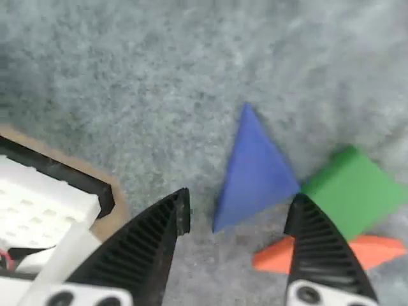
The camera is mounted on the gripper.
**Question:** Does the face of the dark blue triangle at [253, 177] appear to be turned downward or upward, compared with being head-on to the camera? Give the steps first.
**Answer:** Normal (right, down, forward): [-0.06, 0.41, -0.91]
Result: downward

